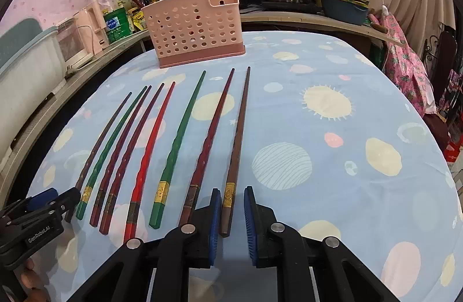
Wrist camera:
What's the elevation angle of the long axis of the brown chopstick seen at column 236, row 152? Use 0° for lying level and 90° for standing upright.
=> 0°.
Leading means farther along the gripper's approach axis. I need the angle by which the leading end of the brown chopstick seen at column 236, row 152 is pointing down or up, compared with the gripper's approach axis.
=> Up by 36°.
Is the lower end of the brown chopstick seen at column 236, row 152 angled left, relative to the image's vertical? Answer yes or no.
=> Yes.
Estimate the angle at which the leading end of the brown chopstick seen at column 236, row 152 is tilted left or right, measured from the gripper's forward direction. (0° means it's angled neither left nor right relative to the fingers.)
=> Right by 9°.
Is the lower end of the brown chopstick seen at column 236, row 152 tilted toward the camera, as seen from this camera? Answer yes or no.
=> Yes.
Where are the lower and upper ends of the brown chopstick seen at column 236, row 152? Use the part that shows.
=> column 223, row 237 and column 248, row 67
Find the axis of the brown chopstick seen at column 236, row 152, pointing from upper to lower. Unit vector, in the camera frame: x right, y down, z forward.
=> [-0.13, 0.77, -0.62]
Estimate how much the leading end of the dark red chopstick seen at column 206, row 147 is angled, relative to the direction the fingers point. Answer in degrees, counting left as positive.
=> -11
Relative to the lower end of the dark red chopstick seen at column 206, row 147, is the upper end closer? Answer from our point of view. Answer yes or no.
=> No.
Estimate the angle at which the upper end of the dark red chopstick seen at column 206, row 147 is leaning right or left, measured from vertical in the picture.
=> Right by 17°.
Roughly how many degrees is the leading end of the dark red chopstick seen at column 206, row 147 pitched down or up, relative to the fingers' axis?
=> Up by 36°.
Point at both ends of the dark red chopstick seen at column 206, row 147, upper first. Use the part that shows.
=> column 233, row 68 and column 183, row 227
